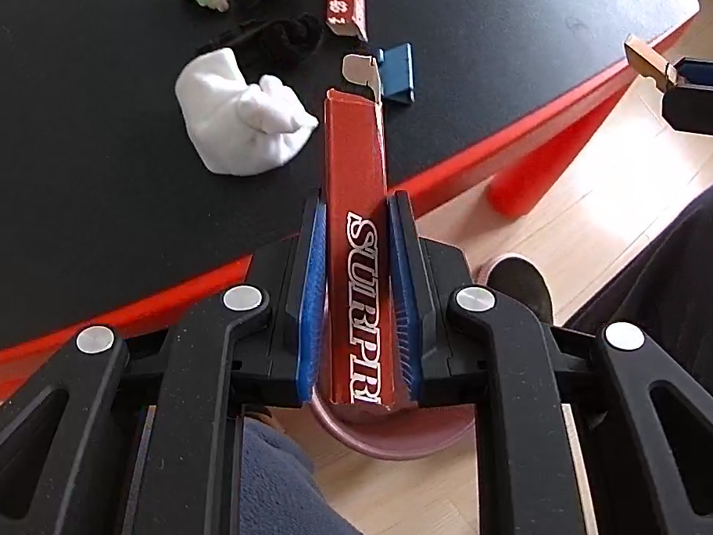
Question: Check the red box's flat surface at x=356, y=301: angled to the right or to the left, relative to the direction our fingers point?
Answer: To the right.

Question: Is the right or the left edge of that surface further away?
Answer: The right edge.

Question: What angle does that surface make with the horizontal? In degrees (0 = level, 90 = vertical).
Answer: 11 deg.

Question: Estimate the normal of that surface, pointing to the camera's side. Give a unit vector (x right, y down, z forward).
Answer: x=0.26, y=-0.10, z=-0.96

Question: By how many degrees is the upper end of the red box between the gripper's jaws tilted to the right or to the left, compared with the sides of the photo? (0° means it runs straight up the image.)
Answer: To the left by 2 deg.

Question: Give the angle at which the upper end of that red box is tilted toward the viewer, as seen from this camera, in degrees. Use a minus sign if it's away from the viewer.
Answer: -11

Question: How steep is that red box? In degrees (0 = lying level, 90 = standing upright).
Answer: 6 deg.

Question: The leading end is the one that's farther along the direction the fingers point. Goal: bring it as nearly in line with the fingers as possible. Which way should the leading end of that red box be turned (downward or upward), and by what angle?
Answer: Turn it downward by 46 deg.

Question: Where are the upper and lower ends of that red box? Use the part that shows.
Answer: x=354, y=89 and x=364, y=412

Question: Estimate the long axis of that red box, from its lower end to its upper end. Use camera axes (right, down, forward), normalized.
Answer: x=-0.03, y=-0.99, z=0.14

